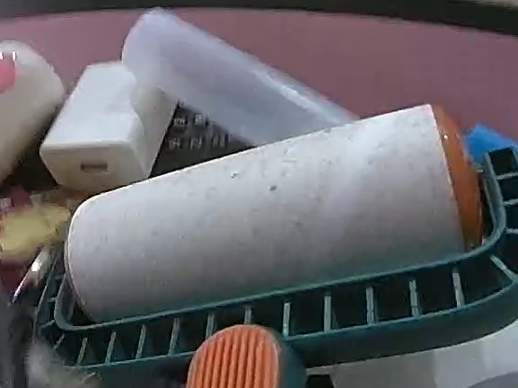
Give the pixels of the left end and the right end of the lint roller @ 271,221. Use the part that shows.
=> 68,274 and 474,170
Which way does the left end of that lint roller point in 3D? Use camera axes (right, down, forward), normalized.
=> (-0.94, 0.25, 0.23)
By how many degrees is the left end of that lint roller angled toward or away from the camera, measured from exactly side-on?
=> away by 15 degrees
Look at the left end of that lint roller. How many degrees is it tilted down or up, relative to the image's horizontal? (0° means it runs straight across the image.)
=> down by 14 degrees
